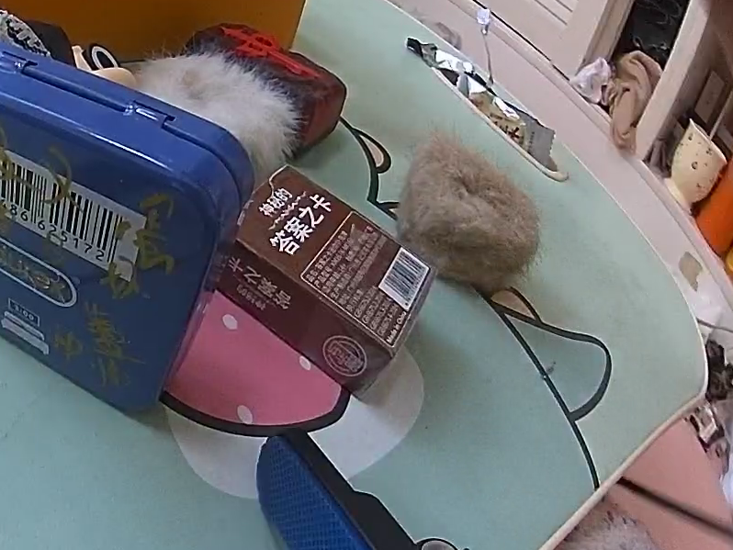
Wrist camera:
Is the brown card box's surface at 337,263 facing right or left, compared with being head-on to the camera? right
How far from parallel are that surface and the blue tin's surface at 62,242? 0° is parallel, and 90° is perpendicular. 83°
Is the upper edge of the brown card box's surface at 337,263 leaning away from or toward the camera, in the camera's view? away
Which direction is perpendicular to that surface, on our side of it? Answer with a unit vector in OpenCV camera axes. (0.44, -0.58, -0.69)
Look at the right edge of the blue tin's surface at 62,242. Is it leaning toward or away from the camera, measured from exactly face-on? toward
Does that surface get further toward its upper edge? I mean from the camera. no
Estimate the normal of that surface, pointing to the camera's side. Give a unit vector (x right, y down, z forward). (-0.16, 0.60, -0.79)
